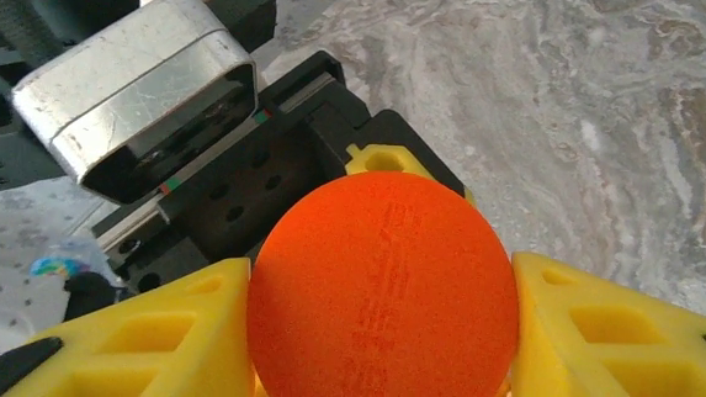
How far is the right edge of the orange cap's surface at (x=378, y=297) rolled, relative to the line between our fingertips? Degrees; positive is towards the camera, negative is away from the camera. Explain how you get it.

Normal (right, down, forward): [-0.07, -0.26, -0.96]
Line between the fingertips: [1.00, -0.01, -0.05]
Result: 1

